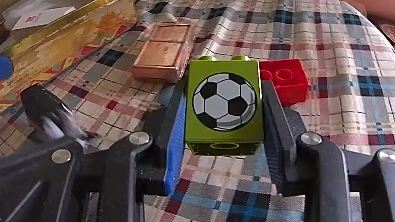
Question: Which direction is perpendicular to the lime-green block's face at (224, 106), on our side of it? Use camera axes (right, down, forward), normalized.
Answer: (-0.12, -0.32, -0.94)

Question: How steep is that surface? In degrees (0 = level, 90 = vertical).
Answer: 21 deg.

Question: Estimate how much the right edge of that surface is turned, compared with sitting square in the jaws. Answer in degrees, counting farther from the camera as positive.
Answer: -3

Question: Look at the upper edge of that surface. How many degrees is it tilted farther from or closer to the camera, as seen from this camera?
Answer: Farther from the camera by 20 deg.

